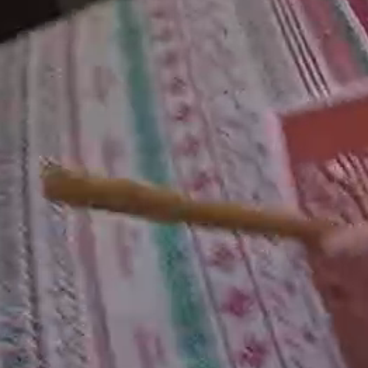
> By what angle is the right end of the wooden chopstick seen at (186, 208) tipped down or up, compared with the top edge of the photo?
down by 10°
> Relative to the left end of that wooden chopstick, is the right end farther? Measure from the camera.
yes
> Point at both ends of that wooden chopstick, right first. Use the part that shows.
(334, 234) and (41, 181)
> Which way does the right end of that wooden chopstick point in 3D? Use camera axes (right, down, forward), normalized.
[0.67, 0.14, 0.73]
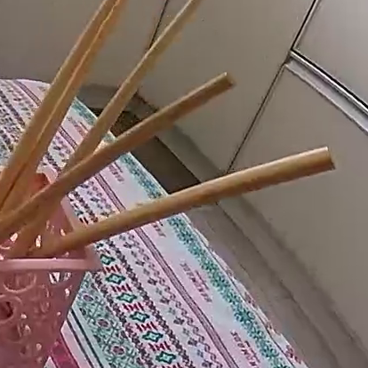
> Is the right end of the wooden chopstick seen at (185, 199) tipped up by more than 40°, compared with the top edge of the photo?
no
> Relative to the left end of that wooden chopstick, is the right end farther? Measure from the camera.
no
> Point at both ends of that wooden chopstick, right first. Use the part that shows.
(332, 157) and (41, 253)
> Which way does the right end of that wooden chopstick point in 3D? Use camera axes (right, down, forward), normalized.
[0.86, -0.34, -0.38]
